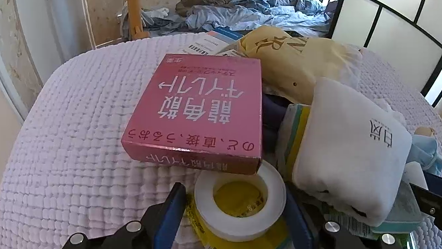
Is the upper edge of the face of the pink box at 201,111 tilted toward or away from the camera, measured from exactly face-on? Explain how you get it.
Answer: Normal (right, down, forward): x=0.00, y=-0.65, z=-0.76
Result: away
